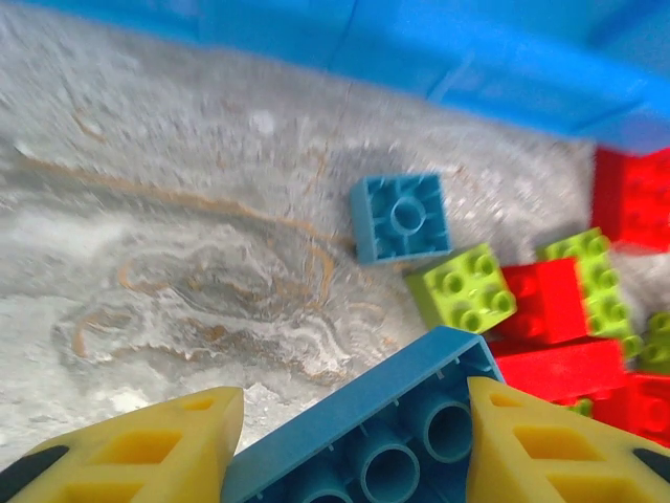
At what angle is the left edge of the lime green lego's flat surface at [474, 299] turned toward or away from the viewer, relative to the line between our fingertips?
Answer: toward by 13°
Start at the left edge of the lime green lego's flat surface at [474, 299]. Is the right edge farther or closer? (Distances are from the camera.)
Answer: farther
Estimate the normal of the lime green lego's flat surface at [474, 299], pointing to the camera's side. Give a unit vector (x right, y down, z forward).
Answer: x=0.20, y=-0.12, z=-0.97
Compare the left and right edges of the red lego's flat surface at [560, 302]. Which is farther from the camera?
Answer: right
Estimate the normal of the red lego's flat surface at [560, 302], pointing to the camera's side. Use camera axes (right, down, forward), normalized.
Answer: x=0.23, y=-0.11, z=-0.97
